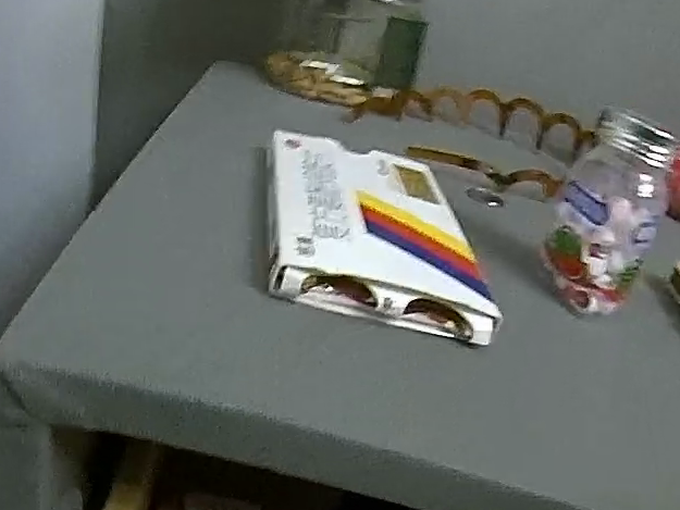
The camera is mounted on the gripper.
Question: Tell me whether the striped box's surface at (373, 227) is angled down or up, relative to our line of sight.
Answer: Up.

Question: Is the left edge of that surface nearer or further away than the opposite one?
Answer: Nearer.

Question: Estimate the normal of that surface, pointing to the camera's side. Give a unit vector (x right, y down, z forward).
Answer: (0.25, -0.88, -0.39)

